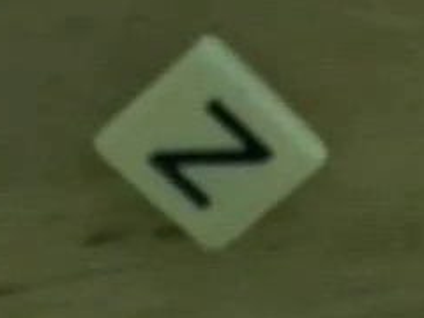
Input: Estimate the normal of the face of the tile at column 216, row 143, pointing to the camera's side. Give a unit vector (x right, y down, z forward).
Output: (-0.16, 0.39, -0.91)
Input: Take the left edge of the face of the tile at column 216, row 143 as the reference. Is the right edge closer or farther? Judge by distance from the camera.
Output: Closer
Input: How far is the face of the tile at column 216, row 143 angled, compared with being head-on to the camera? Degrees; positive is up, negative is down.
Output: -23
